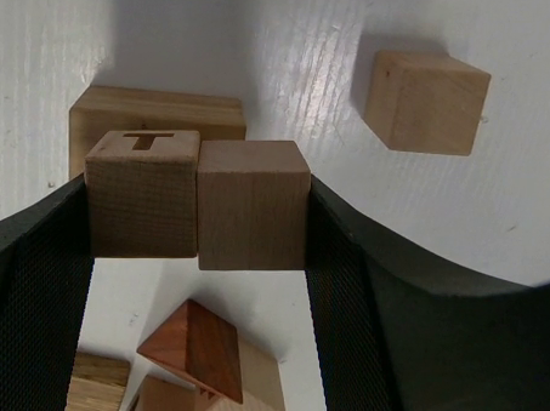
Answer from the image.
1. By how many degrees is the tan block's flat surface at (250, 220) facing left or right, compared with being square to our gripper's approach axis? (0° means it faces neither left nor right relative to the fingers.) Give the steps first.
Normal (right, down, forward): (0.10, 0.41, -0.91)
Fingers: (-0.05, -0.87, 0.49)
Result: 0 deg
